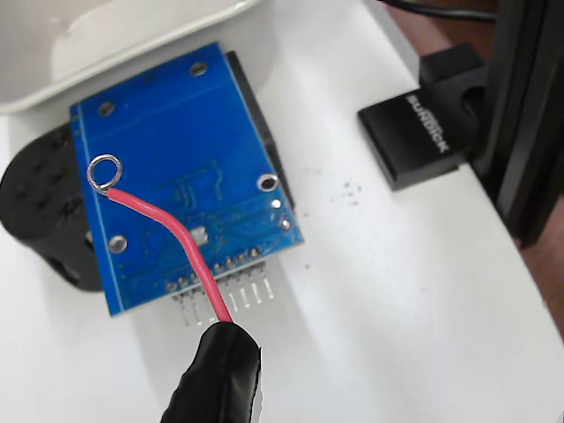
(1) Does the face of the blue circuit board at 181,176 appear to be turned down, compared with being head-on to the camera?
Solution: no
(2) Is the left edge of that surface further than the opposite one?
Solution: yes
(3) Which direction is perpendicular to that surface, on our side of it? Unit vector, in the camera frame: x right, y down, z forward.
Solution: x=-0.21, y=-0.51, z=-0.83
